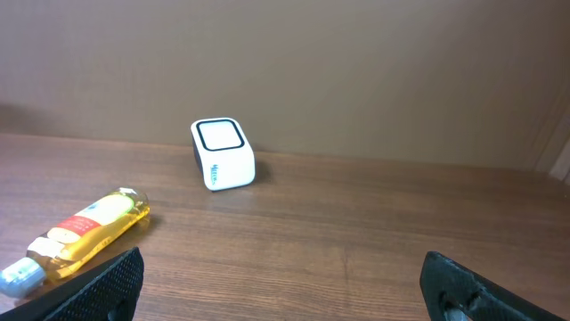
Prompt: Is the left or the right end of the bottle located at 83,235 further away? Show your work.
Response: Ends: right 143,191; left 2,292
Axis, left to right (right, down, forward): (0.35, -0.45, 0.82)
Result: right

